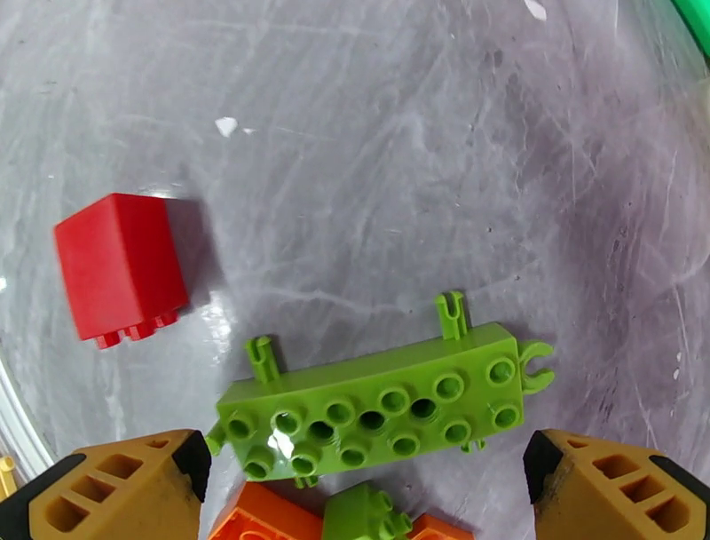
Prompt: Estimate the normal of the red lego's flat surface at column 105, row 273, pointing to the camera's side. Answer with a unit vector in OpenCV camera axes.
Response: x=0.03, y=0.10, z=-0.99

